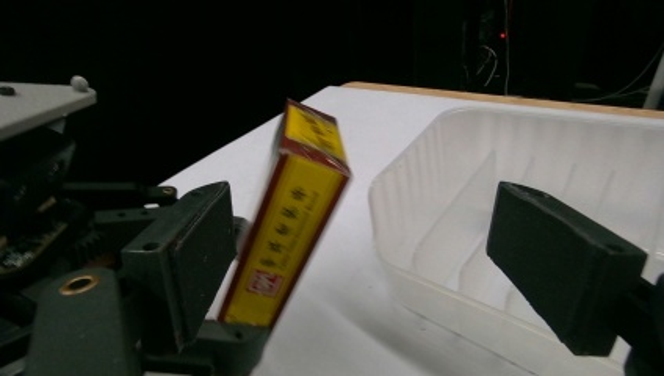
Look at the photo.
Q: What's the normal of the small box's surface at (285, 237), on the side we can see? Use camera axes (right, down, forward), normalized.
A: [0.11, 0.48, -0.87]
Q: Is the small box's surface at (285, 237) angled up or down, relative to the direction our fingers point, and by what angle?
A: down by 11°
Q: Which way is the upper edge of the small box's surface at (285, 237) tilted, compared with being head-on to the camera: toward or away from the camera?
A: toward
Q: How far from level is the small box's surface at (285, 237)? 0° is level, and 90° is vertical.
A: 85°
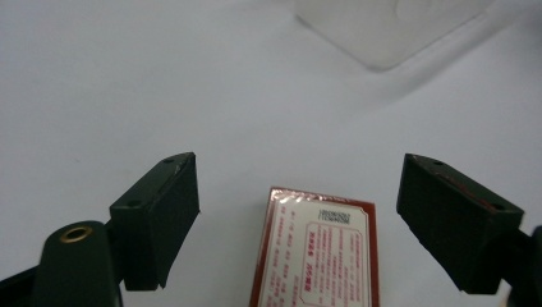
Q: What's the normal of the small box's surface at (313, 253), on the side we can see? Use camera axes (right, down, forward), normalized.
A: [0.05, -0.54, -0.84]
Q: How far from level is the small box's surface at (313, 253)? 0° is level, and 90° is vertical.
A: 2°
